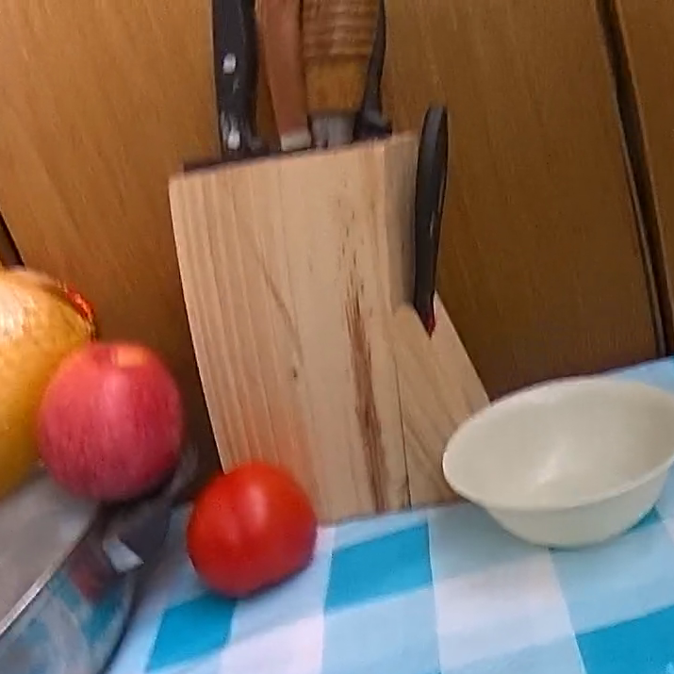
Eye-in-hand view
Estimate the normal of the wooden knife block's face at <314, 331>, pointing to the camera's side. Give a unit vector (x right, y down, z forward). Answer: x=-0.28, y=0.35, z=-0.89
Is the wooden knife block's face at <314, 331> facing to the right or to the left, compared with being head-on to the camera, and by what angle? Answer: left by 19 deg
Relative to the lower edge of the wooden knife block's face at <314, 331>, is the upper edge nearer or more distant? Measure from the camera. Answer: nearer
